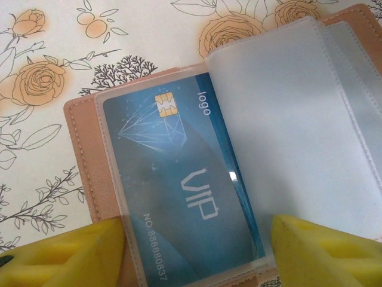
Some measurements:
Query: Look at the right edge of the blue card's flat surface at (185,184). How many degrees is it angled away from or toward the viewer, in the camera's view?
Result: 3° toward the viewer
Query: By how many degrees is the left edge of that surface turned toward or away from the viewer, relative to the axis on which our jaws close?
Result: 0°
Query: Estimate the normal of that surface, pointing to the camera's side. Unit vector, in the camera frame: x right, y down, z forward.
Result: [-0.02, -0.23, -0.97]
